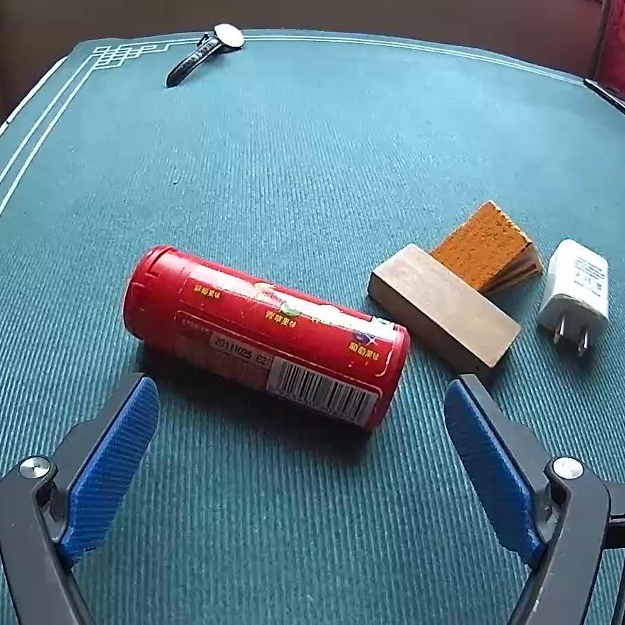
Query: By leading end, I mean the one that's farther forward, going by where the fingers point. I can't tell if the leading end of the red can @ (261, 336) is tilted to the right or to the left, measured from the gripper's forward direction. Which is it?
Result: left
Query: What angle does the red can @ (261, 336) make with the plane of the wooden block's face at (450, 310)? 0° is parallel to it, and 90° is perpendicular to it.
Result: 1 degree
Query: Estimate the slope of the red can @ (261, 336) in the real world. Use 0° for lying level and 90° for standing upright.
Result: 0 degrees
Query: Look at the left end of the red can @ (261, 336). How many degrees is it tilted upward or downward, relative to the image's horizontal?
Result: 21 degrees up
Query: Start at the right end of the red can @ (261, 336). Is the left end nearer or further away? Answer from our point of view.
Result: further away
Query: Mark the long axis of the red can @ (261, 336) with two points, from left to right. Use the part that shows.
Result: (129, 281) and (397, 385)
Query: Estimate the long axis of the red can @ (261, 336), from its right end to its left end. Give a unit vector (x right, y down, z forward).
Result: [-0.93, -0.33, 0.14]
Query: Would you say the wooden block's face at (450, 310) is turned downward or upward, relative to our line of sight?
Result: up
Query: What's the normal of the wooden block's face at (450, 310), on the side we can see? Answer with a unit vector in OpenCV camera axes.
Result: [0.09, -0.62, -0.78]
